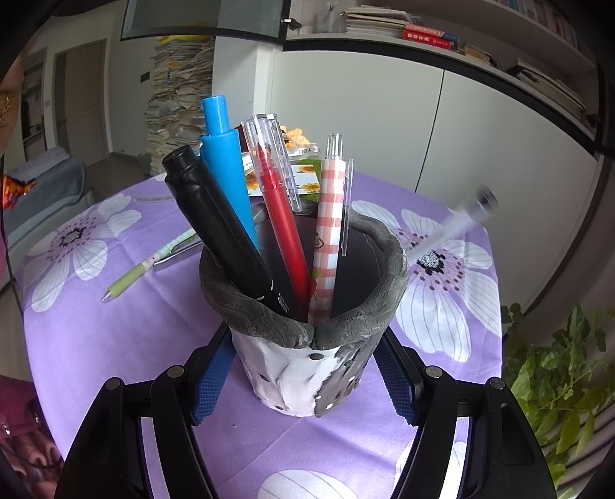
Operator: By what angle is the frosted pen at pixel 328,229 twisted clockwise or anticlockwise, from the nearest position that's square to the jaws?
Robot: 5 degrees clockwise
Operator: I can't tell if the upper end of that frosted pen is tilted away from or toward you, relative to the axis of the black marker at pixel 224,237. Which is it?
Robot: away
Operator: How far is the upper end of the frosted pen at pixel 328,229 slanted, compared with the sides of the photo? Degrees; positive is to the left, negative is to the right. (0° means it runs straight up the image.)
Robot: -6
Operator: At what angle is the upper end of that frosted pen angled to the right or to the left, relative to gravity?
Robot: 5 degrees left
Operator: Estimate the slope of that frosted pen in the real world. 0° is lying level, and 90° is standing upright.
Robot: 59 degrees
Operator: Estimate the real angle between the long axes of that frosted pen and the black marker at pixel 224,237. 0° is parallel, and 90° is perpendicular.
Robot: 39 degrees
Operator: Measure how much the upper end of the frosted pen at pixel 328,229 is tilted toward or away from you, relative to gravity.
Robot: 31 degrees away
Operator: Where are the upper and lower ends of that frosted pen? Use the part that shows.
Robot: 337,133 and 318,325
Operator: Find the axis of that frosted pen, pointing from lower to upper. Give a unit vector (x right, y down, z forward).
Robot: x=0.09, y=-0.99, z=-0.10
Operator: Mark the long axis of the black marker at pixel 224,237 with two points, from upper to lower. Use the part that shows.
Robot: 171,152 and 284,320
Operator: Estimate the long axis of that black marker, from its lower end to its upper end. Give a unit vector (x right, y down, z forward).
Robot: x=-0.40, y=-0.78, z=-0.49
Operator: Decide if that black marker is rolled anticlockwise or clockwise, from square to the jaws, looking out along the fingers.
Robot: anticlockwise
